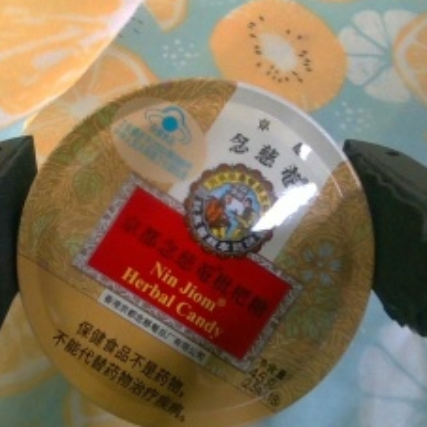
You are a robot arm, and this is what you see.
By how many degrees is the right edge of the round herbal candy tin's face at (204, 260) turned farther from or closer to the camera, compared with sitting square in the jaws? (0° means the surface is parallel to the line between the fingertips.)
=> farther by 2 degrees
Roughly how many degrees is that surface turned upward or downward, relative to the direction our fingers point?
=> up by 15 degrees
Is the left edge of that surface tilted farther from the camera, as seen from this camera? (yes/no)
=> no
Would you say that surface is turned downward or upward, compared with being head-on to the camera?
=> down
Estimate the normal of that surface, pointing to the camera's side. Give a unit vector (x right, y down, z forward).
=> [0.17, 0.08, -0.98]
